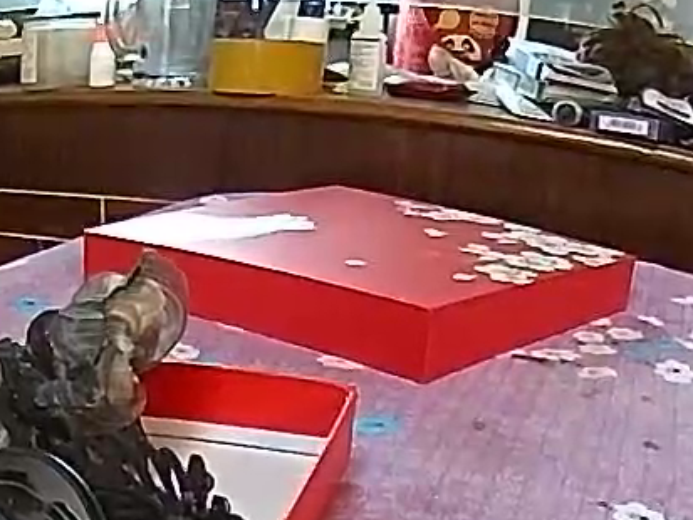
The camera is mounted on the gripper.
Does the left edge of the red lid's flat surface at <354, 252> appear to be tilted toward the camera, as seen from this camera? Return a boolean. True
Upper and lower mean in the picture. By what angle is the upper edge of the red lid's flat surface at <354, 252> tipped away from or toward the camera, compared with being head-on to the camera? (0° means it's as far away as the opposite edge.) Away from the camera by 76°.
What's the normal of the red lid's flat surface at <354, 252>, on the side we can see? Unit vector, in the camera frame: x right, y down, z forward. x=0.08, y=-0.97, z=-0.24
